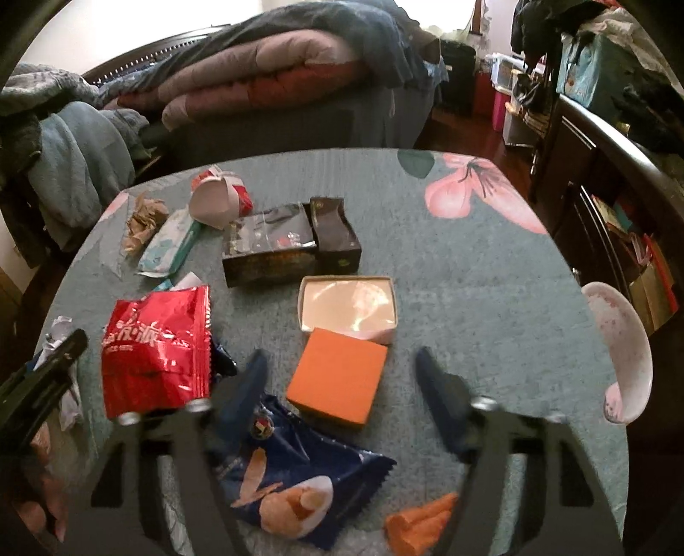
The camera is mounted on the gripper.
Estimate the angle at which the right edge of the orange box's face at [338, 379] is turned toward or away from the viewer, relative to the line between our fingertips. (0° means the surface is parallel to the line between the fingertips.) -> 3° toward
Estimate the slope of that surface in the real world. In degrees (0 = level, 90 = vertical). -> 0°
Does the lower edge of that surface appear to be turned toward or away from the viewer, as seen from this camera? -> toward
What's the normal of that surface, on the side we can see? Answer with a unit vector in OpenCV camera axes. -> [-0.04, -0.61, -0.79]
